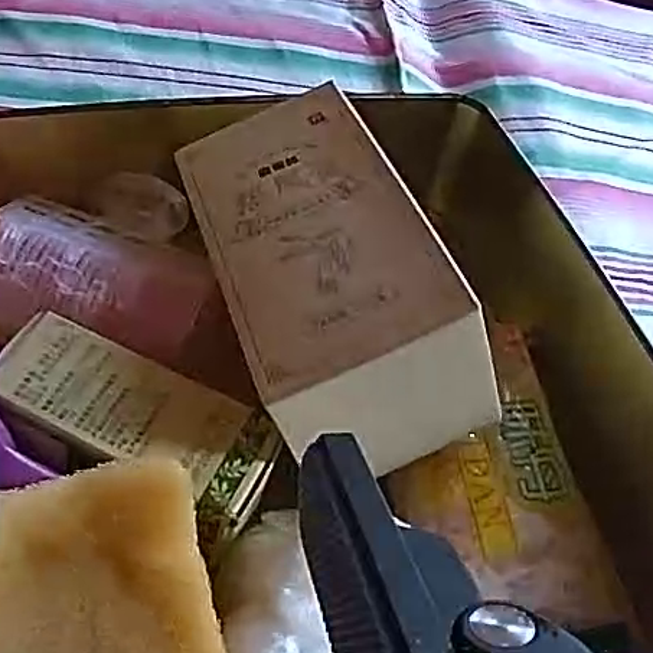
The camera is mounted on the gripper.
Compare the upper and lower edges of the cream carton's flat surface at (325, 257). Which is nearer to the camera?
Lower
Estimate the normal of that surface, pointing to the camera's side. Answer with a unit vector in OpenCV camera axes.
[-0.23, -0.59, -0.77]
